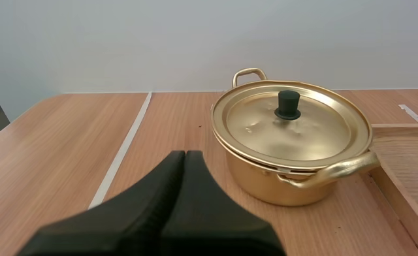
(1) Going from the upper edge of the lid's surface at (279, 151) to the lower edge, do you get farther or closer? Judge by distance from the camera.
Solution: closer
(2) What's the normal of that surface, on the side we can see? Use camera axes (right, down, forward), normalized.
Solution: [-0.05, -0.82, -0.58]
